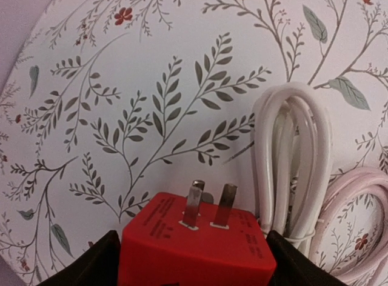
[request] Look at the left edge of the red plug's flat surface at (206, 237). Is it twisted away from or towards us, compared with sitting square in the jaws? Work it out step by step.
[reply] Normal (right, down, forward): x=0.21, y=-0.97, z=-0.09
Line between the fingertips: x=1.00, y=0.00, z=0.00
Result: towards us
